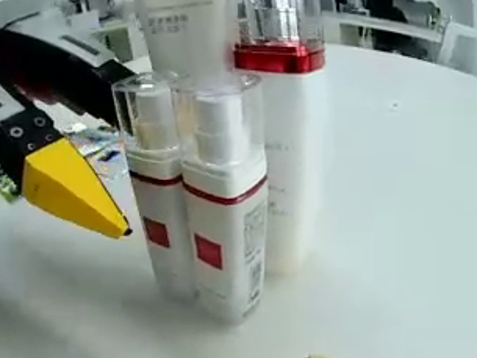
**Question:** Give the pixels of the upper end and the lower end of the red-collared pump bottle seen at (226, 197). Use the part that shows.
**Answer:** (214, 73) and (230, 322)

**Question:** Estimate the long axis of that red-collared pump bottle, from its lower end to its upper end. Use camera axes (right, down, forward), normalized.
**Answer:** (-0.04, -0.90, -0.43)

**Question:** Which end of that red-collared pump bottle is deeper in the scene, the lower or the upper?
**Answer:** lower

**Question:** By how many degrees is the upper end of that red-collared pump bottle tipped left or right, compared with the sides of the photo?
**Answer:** 4 degrees left

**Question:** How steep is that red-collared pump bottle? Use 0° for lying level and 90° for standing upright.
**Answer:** 84 degrees

